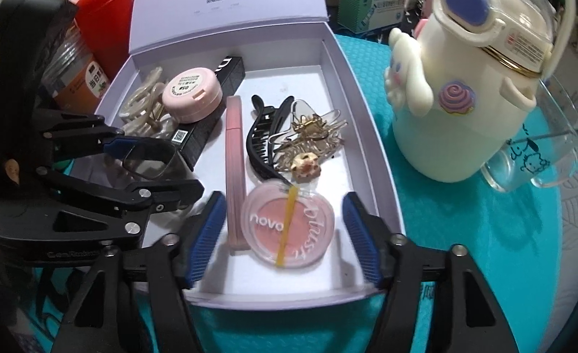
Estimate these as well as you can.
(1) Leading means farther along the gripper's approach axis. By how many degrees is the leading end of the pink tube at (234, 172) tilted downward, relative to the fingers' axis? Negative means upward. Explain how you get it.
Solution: Ends: upper (235, 95); lower (237, 249)
Axis, lower to upper (right, down, forward): [-0.12, -0.92, 0.37]
Fingers: [-0.02, -0.43, 0.90]
Result: -43
